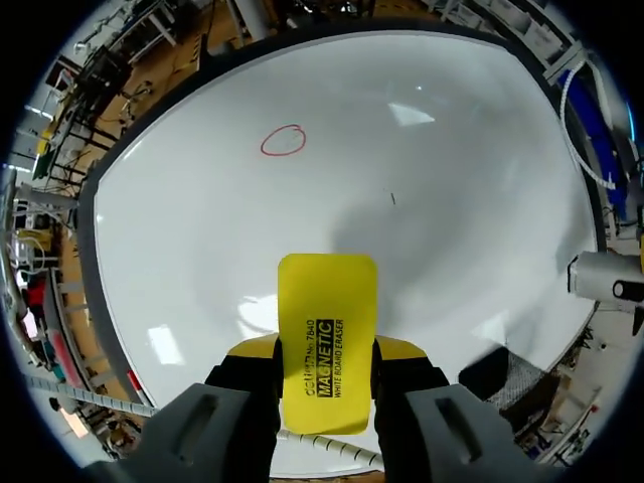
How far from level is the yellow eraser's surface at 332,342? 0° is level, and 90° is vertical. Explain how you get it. Normal (right, down, forward): x=-0.03, y=-0.18, z=-0.98
Up: x=-0.09, y=-0.03, z=-1.00
Result: 9 degrees
